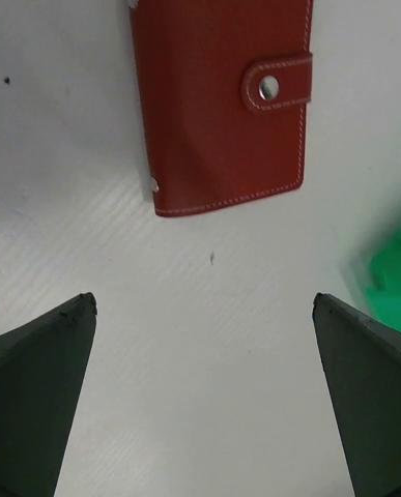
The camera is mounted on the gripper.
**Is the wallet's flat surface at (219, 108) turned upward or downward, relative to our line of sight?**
Down

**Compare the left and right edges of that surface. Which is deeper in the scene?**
Right

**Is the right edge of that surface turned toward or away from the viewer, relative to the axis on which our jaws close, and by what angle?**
Away by 24°

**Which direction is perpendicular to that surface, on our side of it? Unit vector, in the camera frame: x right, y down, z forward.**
x=0.40, y=0.44, z=-0.81

